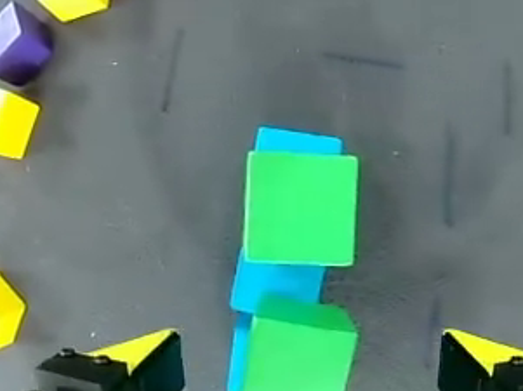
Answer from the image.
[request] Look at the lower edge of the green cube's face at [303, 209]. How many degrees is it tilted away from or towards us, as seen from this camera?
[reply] away by 2 degrees
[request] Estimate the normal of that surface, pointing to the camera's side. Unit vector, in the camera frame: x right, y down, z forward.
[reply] [-0.08, 0.01, -1.00]
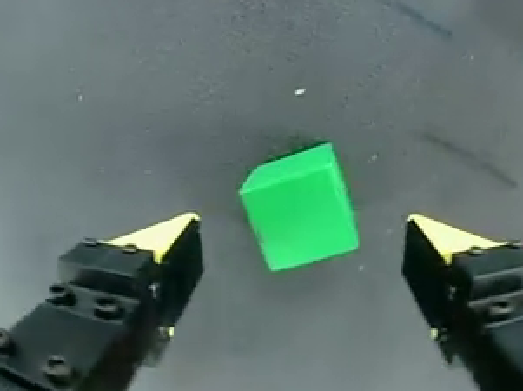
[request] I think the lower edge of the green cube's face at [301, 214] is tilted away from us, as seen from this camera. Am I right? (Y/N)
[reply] Y
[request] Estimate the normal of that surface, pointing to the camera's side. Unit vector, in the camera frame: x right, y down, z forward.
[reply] [-0.14, 0.33, -0.93]
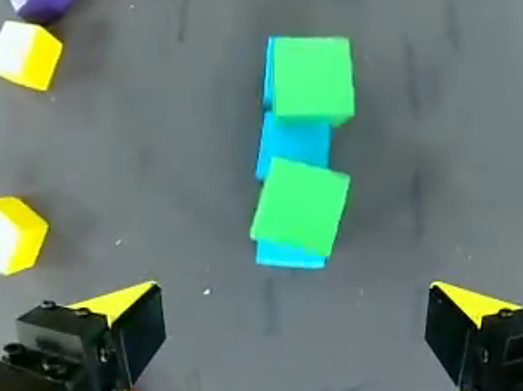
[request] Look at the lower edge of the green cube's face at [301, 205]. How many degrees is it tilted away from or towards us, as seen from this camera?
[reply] away by 4 degrees
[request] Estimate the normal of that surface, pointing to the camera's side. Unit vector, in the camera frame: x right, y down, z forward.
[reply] [0.02, 0.04, -1.00]
